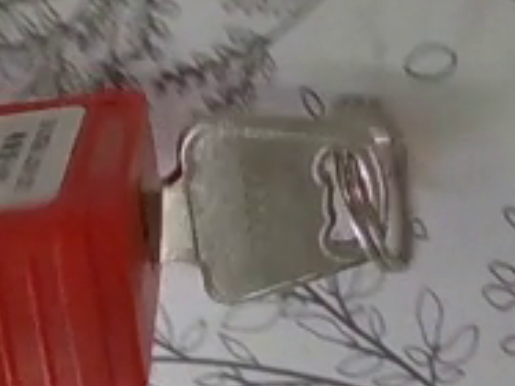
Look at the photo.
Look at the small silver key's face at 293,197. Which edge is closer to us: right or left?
The right edge.
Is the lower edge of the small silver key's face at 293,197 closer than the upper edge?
No.
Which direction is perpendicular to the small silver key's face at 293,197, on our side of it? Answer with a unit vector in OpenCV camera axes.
(-0.29, 0.27, -0.92)
